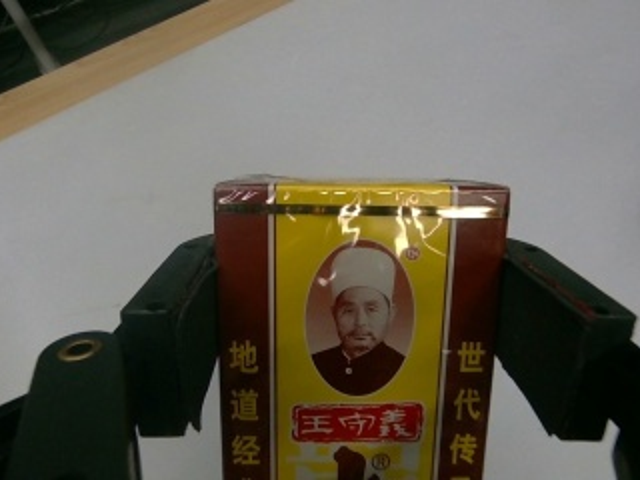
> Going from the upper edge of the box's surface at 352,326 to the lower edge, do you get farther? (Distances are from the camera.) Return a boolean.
True
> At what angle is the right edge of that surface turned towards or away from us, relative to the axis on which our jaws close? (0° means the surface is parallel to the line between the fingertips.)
0 deg.
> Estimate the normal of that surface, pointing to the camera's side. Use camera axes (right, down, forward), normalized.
[0.02, 0.10, -0.99]
